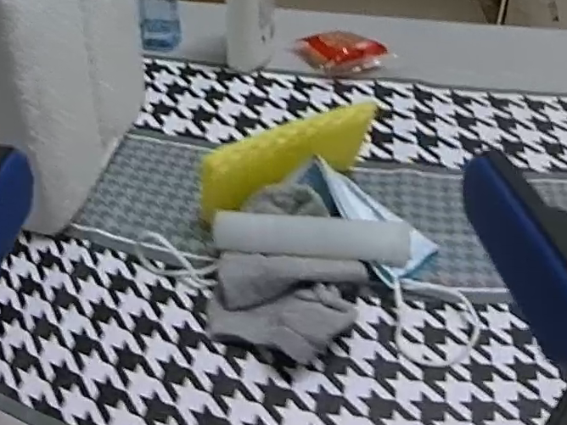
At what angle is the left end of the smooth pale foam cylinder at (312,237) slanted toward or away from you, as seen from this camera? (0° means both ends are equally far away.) 0°
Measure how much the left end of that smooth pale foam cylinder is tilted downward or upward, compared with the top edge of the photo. up by 5°
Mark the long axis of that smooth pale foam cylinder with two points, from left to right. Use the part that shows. (213,226) and (411,244)
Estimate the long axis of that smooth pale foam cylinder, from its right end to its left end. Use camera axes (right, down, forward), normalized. x=-0.99, y=-0.11, z=0.06
